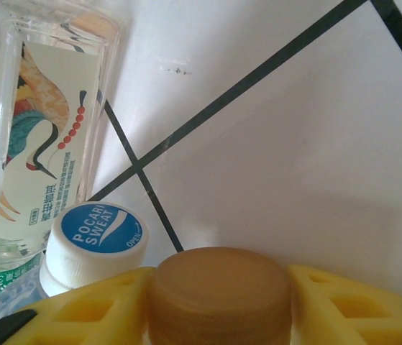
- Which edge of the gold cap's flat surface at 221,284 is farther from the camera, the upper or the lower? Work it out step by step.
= Normal (right, down, forward): [-0.01, -0.98, -0.22]
Result: The upper edge
